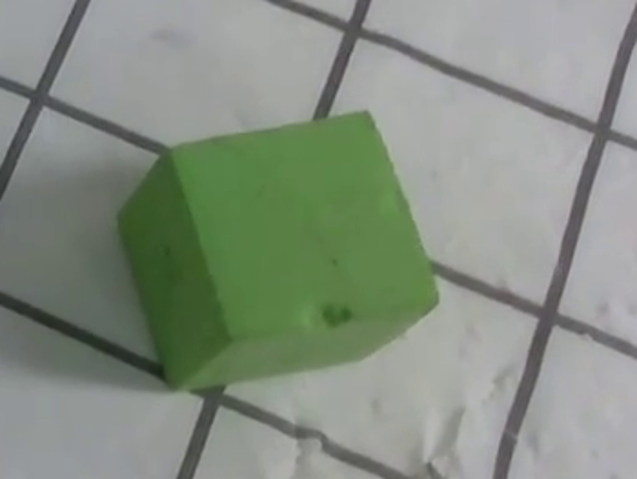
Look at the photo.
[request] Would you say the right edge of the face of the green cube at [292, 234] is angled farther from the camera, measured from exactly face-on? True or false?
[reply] True.
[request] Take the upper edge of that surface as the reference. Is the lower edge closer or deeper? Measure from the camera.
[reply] Closer.
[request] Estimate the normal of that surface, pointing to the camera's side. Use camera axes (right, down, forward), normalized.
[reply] [0.32, -0.33, -0.89]
